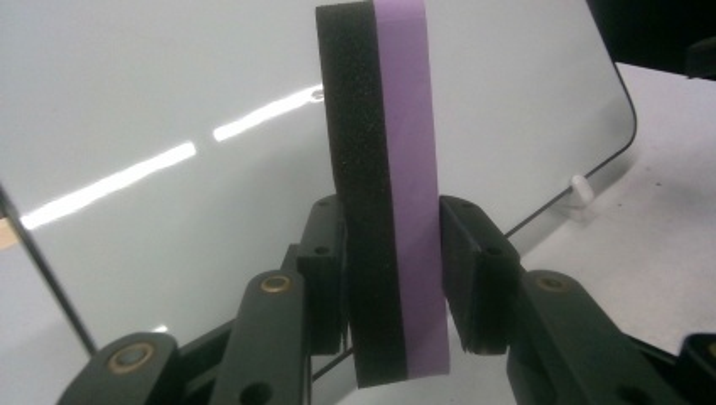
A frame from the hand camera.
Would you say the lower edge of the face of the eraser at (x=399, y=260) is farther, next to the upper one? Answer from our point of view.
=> Yep
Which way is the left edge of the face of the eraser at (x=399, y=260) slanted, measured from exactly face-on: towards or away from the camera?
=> Towards
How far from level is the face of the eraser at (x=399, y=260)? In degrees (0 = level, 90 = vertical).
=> 56 degrees
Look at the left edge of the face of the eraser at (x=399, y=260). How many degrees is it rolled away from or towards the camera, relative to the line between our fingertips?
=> Towards by 5 degrees
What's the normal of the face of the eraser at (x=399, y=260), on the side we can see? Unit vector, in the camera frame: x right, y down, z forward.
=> (0.08, 0.12, -0.99)
